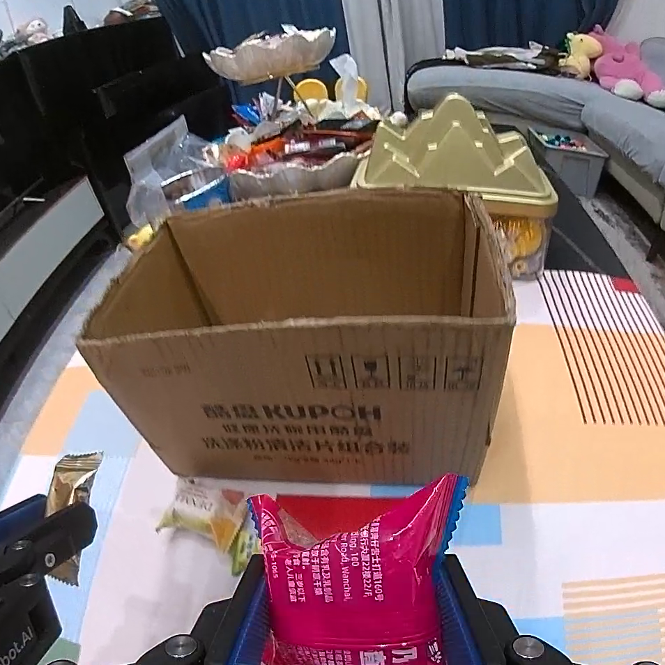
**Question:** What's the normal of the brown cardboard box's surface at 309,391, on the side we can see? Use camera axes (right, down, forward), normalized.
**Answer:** [-0.13, 0.68, -0.72]

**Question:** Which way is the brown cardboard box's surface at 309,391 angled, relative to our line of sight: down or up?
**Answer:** Down.

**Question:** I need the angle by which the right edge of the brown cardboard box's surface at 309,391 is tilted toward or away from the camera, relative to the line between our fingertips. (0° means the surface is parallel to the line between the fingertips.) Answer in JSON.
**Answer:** {"direction": "toward", "degrees": 6}

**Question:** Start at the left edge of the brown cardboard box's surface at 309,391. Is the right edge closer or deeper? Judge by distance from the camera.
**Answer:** Closer.

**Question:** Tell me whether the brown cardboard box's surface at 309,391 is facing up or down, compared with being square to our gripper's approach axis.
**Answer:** Down.

